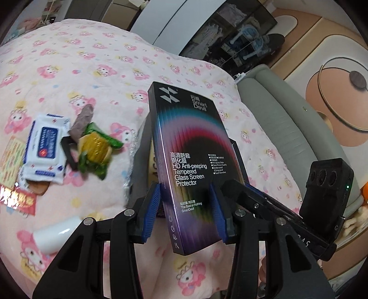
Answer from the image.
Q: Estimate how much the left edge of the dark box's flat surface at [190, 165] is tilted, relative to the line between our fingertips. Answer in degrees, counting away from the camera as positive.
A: -29
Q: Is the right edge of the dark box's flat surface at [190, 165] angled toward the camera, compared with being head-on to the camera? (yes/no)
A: No
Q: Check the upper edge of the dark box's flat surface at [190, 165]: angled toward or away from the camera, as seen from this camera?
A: Away
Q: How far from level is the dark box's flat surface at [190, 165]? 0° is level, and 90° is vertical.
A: 12°
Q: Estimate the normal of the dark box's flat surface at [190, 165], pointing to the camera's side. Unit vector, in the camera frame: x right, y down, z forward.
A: (0.50, -0.39, -0.77)
